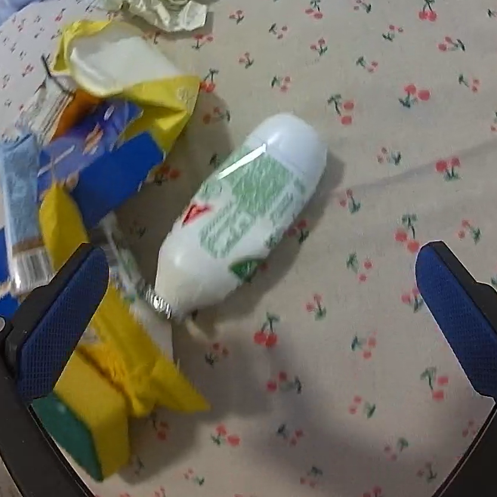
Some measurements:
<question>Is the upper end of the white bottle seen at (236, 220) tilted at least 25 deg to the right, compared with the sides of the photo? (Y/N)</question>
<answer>Y</answer>
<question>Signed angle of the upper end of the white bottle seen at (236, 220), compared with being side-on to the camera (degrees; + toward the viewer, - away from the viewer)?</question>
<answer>1</answer>
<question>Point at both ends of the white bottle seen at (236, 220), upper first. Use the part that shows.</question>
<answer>(307, 124) and (163, 314)</answer>
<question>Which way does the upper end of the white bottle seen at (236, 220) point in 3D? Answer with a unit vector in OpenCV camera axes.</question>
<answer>[0.60, -0.80, -0.06]</answer>
